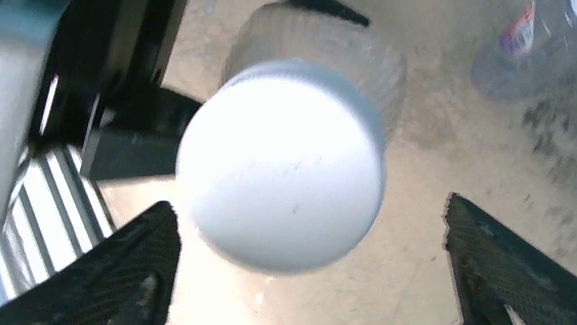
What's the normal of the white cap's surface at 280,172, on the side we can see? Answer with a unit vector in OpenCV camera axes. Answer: [-0.10, 0.35, -0.93]
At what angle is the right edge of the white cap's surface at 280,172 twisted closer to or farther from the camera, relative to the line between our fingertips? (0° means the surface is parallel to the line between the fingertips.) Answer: 2 deg closer to the camera.
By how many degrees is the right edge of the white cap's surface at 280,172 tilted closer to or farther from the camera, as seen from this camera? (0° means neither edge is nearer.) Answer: 7 deg closer to the camera.
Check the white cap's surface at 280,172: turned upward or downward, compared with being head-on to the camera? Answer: Downward.
